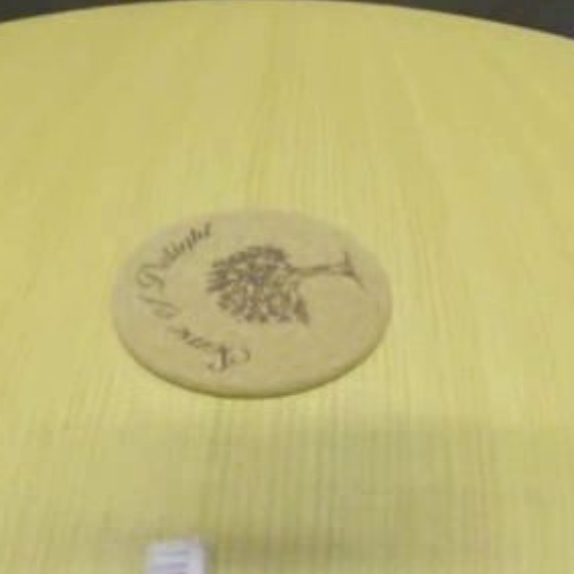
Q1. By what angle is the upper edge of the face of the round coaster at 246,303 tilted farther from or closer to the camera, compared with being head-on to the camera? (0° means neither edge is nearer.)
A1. 44° farther

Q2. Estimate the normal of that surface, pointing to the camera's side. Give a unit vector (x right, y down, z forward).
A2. x=0.02, y=-0.72, z=-0.70

